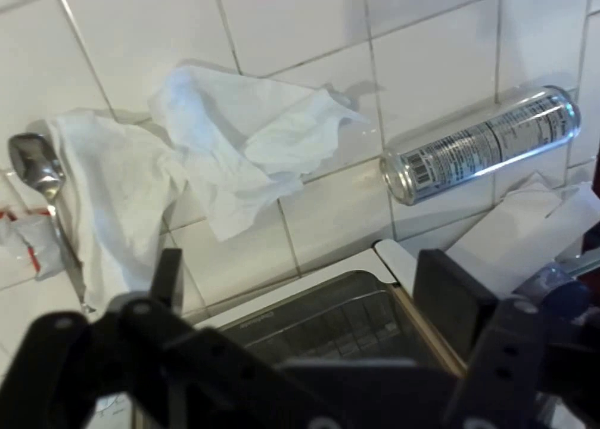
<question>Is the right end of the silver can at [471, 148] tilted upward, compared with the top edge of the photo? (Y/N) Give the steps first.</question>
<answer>Ends: right [576, 105]; left [385, 182]
Result: Y</answer>
